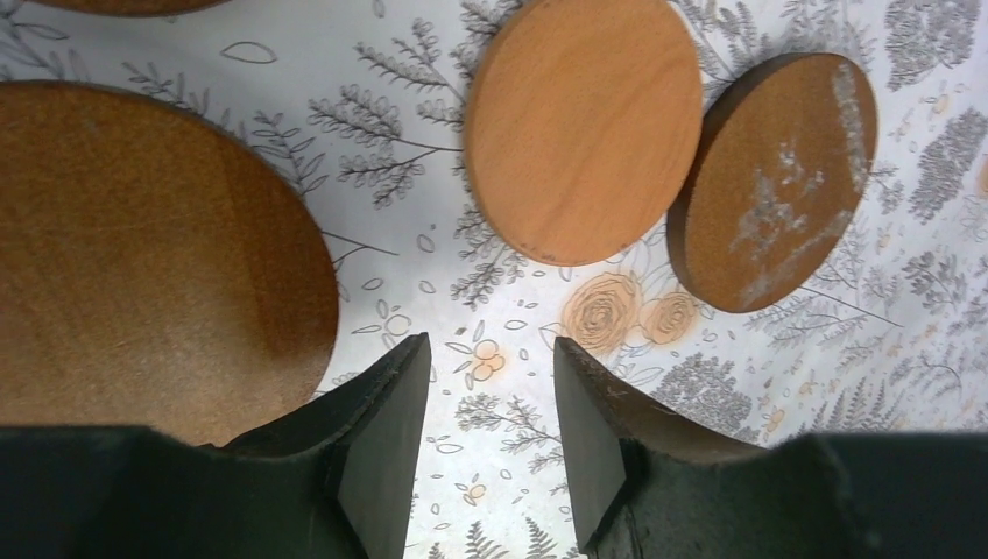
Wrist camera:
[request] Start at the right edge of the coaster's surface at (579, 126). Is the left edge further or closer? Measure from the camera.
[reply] closer
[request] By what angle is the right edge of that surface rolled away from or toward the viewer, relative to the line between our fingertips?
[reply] away by 24 degrees
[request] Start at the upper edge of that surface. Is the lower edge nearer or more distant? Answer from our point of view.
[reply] more distant
